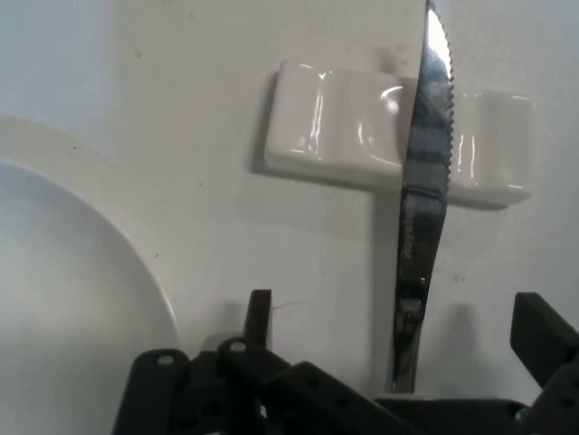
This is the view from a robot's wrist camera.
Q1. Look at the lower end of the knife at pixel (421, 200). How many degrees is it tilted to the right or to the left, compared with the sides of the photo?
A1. To the left by 6°

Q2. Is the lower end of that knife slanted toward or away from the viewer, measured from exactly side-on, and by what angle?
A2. Away from the viewer by 2°

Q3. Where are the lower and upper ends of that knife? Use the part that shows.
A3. (401, 393) and (444, 0)

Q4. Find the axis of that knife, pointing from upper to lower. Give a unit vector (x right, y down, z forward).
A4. x=-0.09, y=0.99, z=0.08

